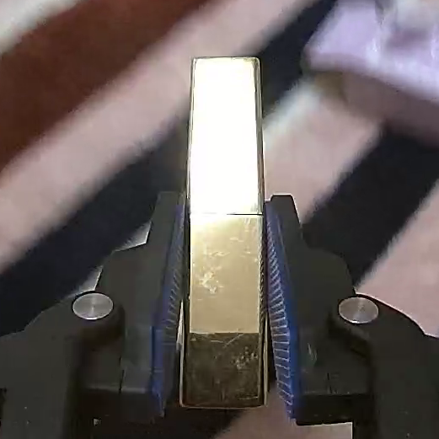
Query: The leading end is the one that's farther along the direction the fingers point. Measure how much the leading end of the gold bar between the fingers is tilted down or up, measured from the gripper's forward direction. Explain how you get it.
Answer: Ends: upper (228,56); lower (225,409)
Axis, lower to upper (right, down, forward): x=0.01, y=-0.99, z=0.16
Fingers: x=-0.01, y=-0.51, z=0.86
Result: 50 degrees up
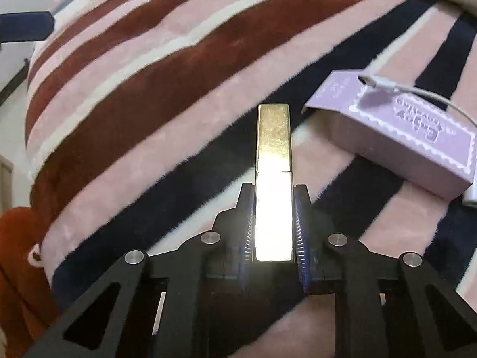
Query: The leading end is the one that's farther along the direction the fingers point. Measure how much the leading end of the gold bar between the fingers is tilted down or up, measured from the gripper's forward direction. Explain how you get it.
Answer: Ends: upper (272,104); lower (275,261)
Axis, lower to upper (right, down, forward): x=0.06, y=-0.91, z=0.42
Fingers: x=0.11, y=-0.45, z=0.89
Result: 39 degrees up
